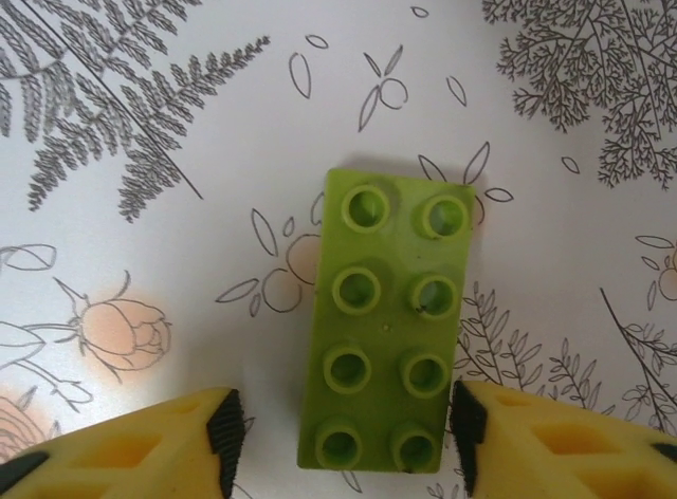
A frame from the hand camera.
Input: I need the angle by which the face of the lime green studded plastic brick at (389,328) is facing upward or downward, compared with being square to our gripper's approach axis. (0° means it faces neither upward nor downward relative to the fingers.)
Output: up by 21°
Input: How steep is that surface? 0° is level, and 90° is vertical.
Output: 1°
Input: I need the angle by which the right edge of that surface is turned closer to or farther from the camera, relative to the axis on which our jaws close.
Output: farther by 6°
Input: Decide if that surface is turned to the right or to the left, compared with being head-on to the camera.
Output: right
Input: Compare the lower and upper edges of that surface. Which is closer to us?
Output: upper
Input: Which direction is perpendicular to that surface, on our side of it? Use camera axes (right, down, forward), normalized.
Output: (0.10, 0.08, -0.99)
